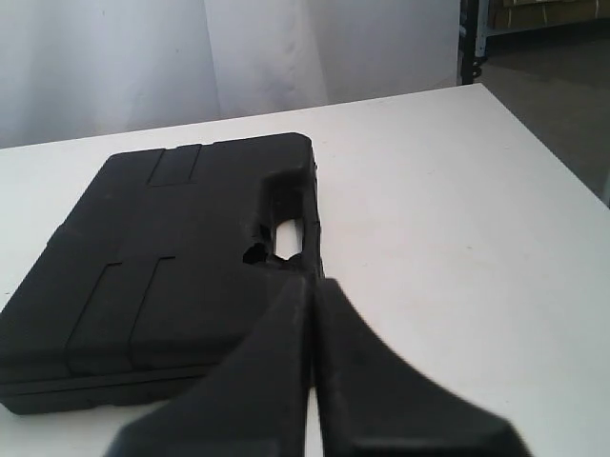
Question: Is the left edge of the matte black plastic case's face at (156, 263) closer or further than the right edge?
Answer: further

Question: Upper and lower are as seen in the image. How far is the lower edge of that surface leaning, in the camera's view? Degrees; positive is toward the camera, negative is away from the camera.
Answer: 52

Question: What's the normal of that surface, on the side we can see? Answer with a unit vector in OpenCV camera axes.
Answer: (-0.11, -0.80, -0.59)

